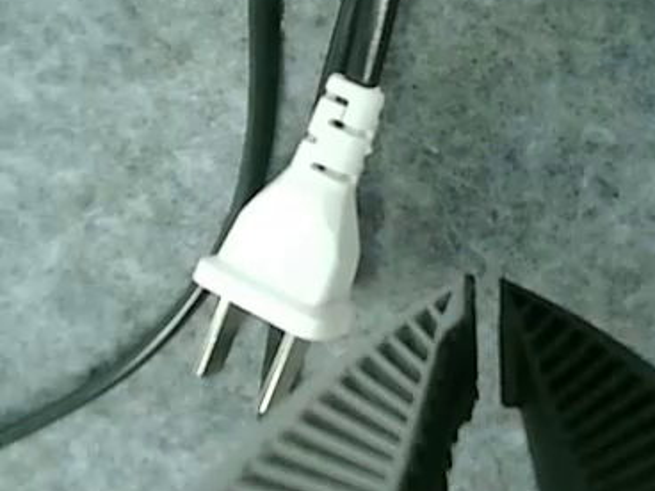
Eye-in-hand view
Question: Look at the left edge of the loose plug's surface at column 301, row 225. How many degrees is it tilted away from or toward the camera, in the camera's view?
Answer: Away from the camera by 17°

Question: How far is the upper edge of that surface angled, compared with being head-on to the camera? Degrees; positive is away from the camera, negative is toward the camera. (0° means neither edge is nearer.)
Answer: -1

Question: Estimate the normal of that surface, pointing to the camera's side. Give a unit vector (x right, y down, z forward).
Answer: (-0.26, 0.05, -0.96)

